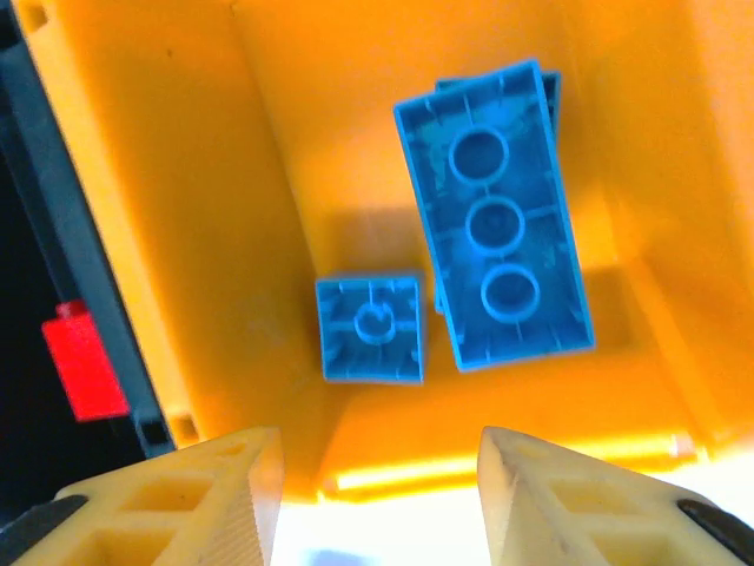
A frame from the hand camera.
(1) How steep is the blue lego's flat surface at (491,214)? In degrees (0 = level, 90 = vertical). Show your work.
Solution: Normal (right, down, forward): (-0.21, 0.19, -0.96)
Up: (-0.24, 0.24, -0.94)
Result: 4 degrees.
